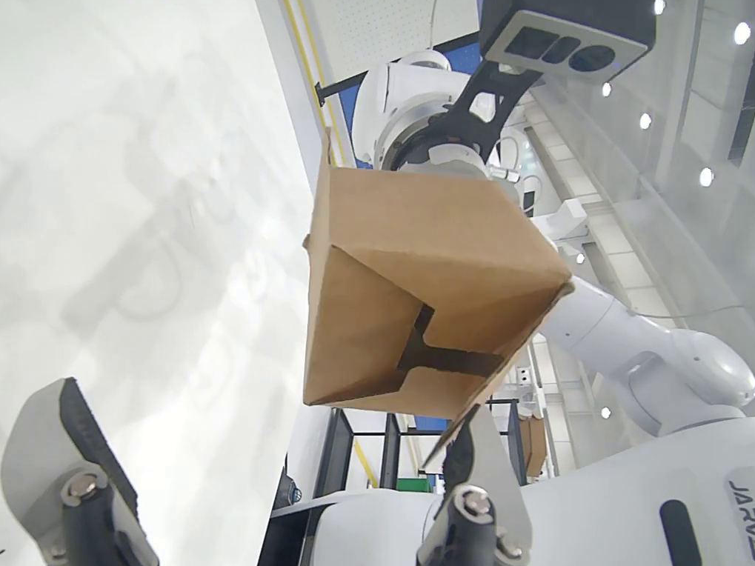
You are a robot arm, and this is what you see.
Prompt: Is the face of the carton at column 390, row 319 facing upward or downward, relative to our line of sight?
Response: down

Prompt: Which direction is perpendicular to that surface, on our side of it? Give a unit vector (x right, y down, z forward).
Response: [0.05, 0.54, -0.84]

